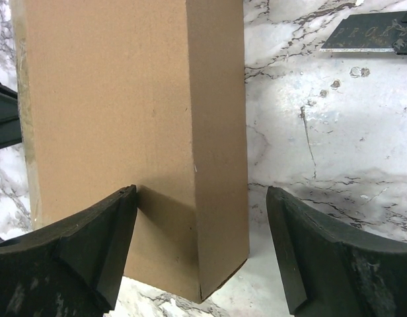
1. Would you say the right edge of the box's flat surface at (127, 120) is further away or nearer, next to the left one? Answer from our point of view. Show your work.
Normal (right, down, forward): x=-0.55, y=0.11, z=-0.83
Result: nearer
